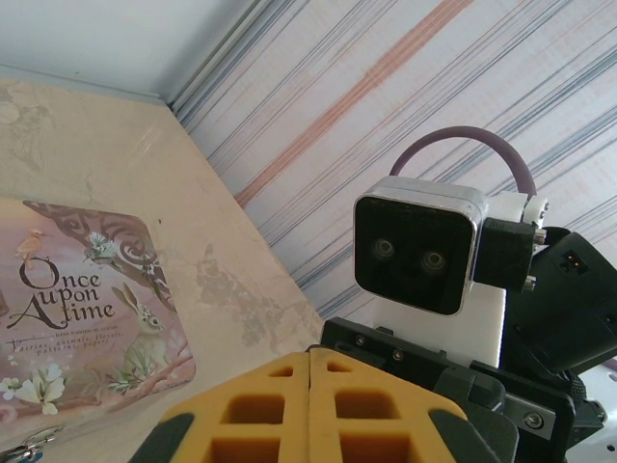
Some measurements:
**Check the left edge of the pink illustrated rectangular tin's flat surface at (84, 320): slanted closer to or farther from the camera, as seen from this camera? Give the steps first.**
Normal (right, down, forward): (0.72, -0.57, -0.40)
Result: closer

